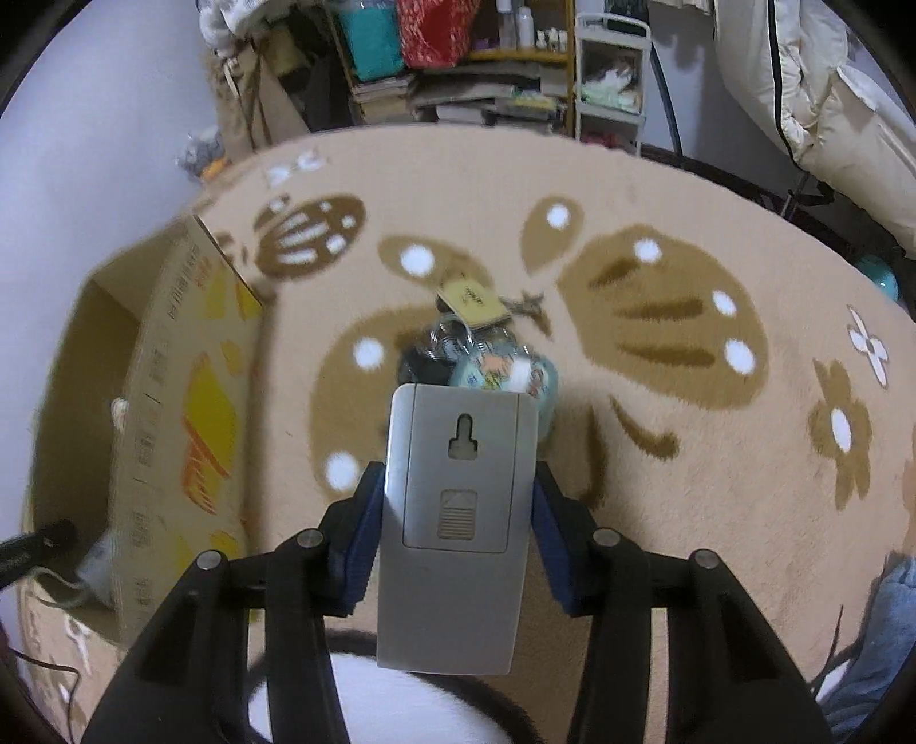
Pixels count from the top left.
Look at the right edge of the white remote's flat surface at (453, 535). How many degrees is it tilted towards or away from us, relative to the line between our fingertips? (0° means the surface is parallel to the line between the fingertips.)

0°.

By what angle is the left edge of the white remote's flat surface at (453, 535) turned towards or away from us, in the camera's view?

0°.

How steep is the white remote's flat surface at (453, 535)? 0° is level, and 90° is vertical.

16°.

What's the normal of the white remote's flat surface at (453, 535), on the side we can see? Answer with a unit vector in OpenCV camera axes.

x=0.01, y=-0.23, z=-0.97

